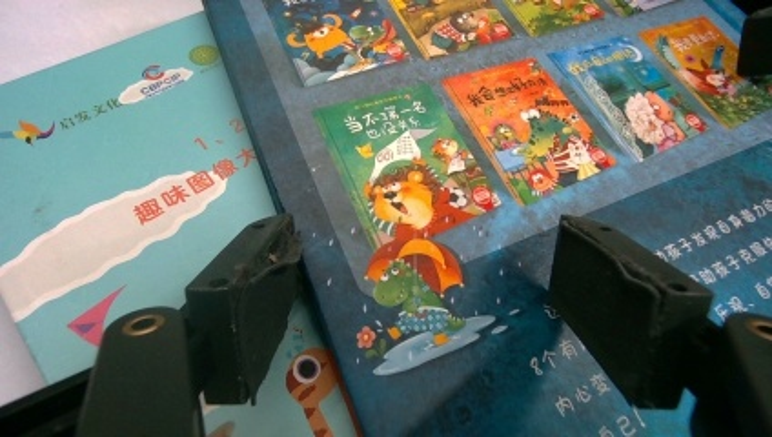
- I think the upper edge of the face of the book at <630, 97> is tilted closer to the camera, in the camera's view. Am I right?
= No
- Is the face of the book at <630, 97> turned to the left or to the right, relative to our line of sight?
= To the right
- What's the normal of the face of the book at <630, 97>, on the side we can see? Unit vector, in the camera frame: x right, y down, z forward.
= [0.09, -0.43, -0.90]
